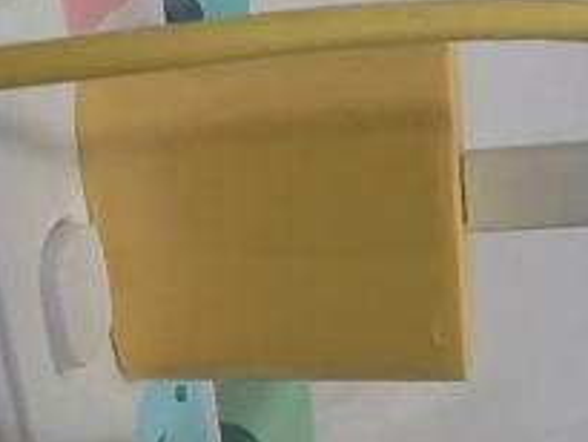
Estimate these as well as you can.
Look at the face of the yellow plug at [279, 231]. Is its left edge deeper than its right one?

Yes.

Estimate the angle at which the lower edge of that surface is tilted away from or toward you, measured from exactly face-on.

22° away.

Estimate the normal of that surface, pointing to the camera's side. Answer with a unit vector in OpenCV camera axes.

x=-0.13, y=0.36, z=-0.92

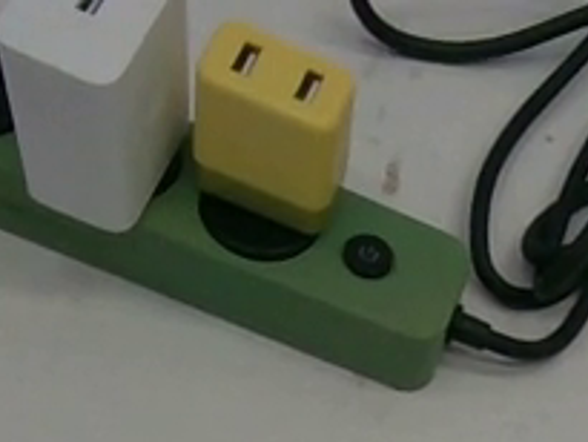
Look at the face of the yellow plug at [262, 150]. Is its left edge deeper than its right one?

Yes.

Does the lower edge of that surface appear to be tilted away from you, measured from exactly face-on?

Yes.

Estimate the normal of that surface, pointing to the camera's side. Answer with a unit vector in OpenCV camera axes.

x=-0.33, y=0.65, z=-0.68

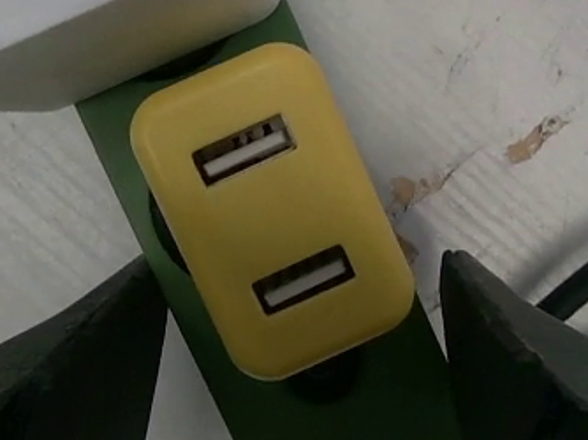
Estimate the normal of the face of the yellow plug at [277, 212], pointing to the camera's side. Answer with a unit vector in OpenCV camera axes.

x=-0.01, y=0.14, z=-0.99

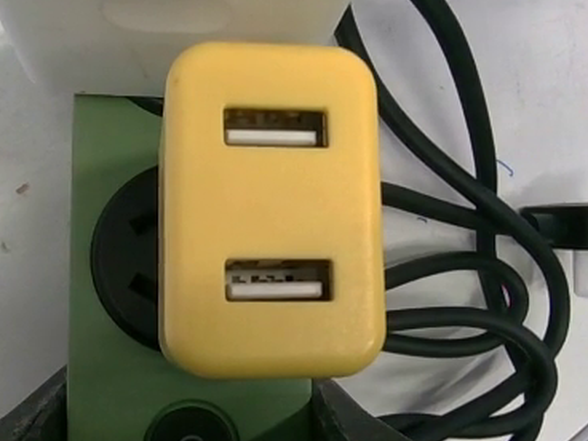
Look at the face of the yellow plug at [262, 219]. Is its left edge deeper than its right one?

No.

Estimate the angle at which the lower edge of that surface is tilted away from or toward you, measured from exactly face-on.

9° toward.

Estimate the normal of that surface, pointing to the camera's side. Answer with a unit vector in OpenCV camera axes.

x=0.19, y=-0.15, z=-0.97

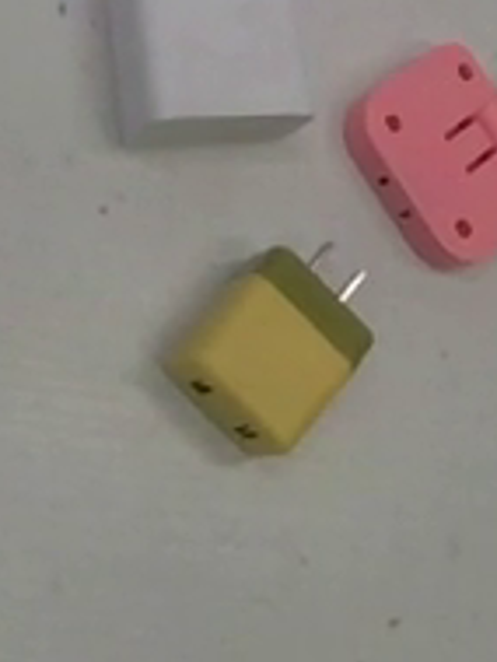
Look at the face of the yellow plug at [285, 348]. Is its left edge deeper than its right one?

No.

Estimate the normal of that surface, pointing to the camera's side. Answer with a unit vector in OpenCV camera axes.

x=0.38, y=-0.14, z=-0.92

